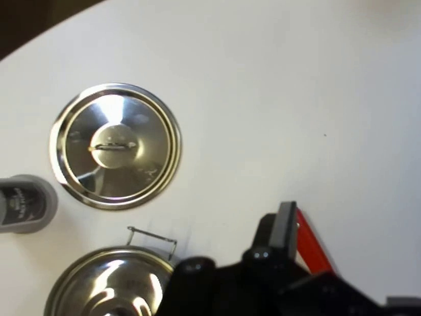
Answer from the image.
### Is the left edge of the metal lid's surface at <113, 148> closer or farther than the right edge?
Farther.

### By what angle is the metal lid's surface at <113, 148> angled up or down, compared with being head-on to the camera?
7° up.

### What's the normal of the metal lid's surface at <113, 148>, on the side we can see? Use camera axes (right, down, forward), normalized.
x=-0.25, y=-0.09, z=-0.96

